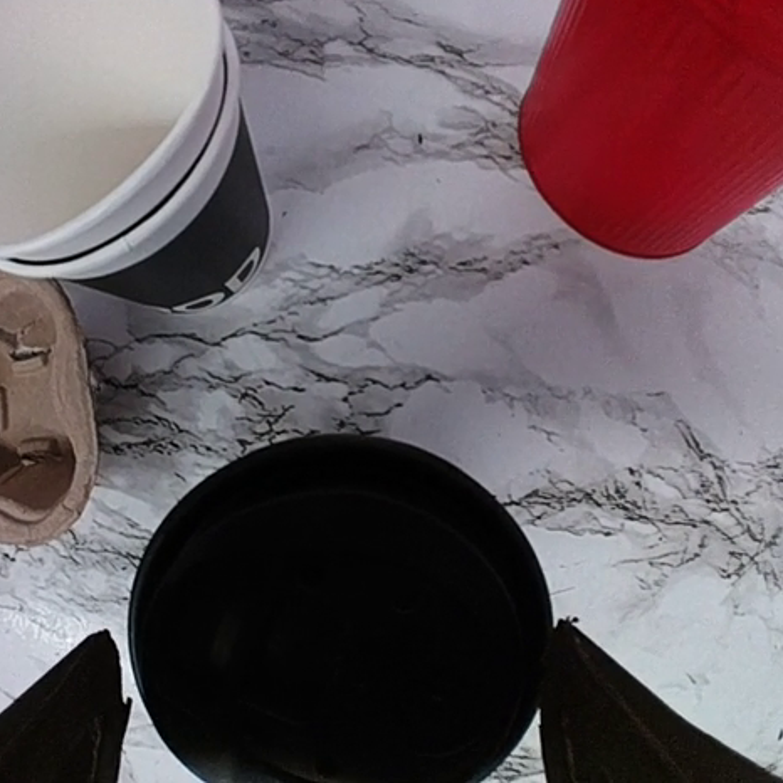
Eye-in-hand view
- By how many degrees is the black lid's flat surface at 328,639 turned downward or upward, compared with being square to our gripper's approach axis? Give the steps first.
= Normal (right, down, forward): x=0.00, y=-0.07, z=-1.00
Fingers: x=-0.11, y=-0.46, z=0.88
Result: 31° up
